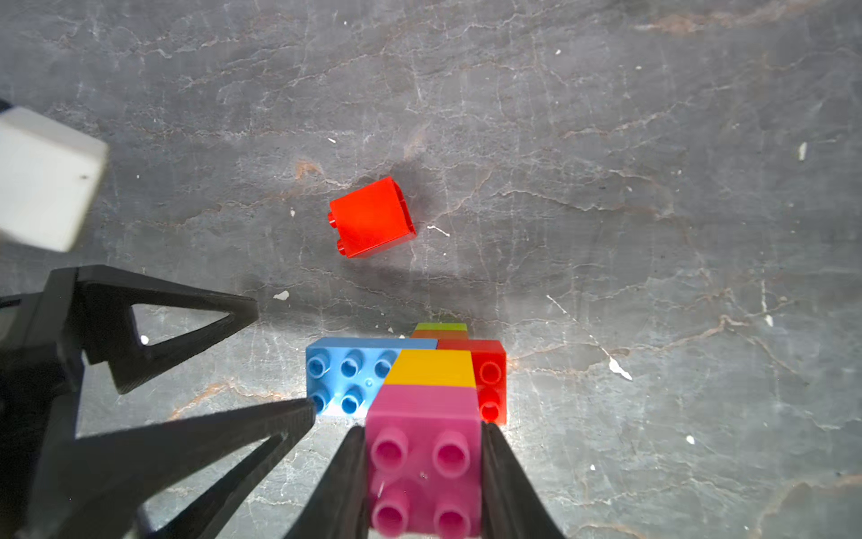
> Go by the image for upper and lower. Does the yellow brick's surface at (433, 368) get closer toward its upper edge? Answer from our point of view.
No
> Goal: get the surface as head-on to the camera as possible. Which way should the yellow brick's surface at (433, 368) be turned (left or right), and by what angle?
0 deg
